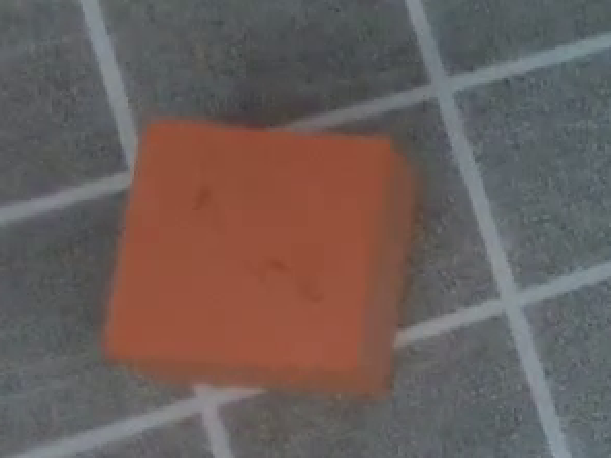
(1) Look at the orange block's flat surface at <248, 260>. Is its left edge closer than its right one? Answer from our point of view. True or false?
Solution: false
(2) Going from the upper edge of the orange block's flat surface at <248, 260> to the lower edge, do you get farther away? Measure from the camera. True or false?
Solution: false
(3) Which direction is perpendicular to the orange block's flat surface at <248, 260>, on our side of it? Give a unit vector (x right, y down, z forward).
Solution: [-0.15, -0.20, -0.97]
